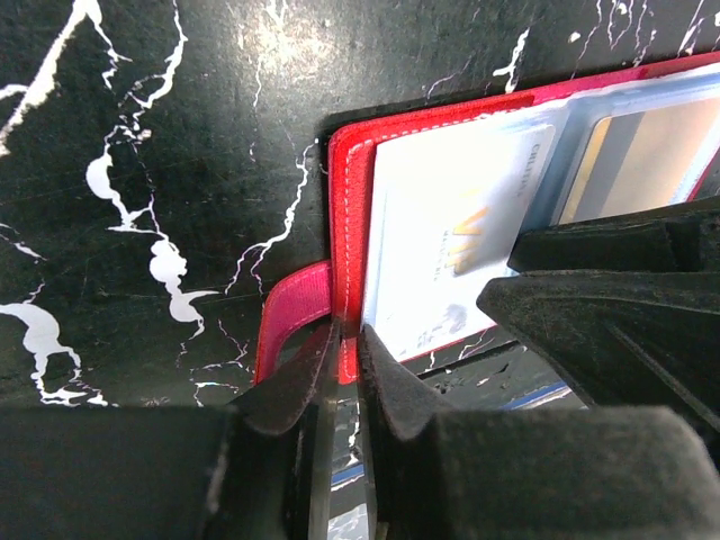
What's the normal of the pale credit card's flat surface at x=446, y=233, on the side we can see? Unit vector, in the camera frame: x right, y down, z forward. [0.41, 0.62, -0.67]
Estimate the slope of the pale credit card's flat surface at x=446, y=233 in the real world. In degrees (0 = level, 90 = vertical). 1°
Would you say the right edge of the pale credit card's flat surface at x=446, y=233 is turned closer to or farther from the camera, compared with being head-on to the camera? farther from the camera
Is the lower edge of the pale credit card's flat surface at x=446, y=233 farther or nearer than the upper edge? farther
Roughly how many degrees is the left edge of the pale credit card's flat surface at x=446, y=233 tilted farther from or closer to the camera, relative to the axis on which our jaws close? 24° closer to the camera
